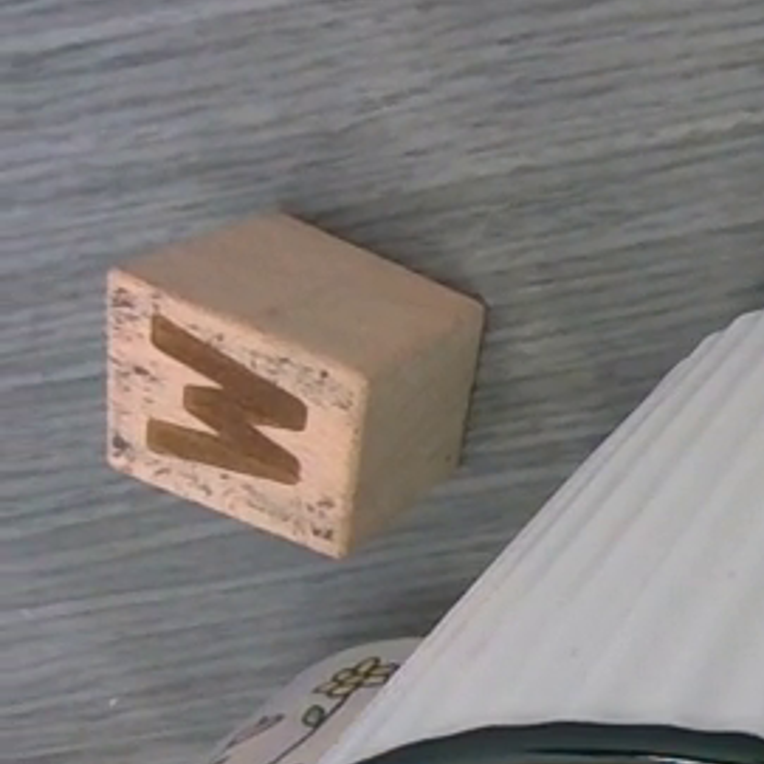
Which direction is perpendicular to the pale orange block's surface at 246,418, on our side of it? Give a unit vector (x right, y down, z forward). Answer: x=-0.51, y=0.38, z=-0.77
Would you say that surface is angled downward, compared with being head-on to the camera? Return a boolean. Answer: True
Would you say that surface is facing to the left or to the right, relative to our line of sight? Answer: To the left
